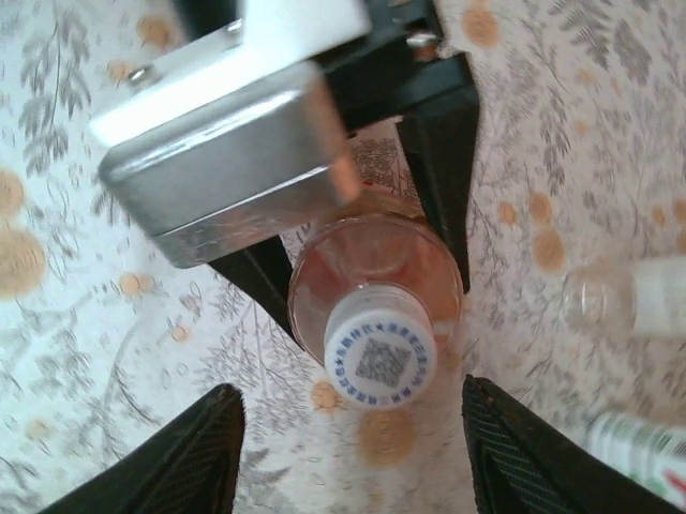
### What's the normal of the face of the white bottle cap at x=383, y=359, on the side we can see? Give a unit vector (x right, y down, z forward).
x=0.01, y=0.22, z=-0.98

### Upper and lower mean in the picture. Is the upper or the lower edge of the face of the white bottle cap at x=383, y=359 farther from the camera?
lower

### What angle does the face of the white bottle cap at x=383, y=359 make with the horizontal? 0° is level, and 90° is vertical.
28°

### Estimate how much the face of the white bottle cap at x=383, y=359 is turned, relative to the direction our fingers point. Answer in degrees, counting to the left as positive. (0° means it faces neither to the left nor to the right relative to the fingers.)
-2

